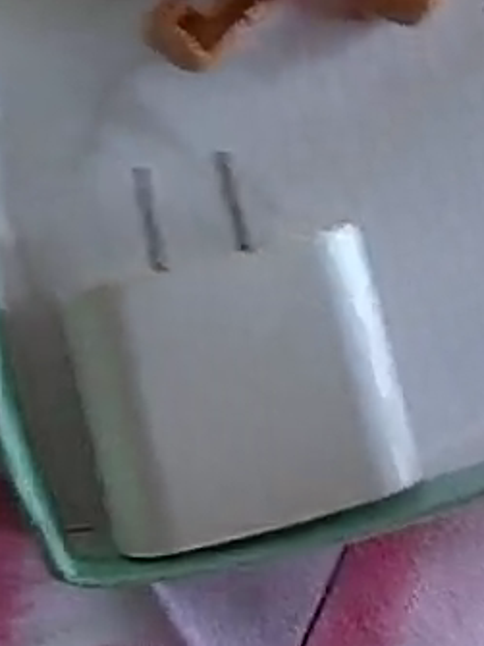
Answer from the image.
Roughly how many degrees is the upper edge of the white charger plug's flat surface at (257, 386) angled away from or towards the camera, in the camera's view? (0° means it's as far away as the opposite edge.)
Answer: 4 degrees towards the camera
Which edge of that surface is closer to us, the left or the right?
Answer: the left edge
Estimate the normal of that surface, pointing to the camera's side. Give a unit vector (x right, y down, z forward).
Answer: x=0.23, y=0.02, z=-0.97
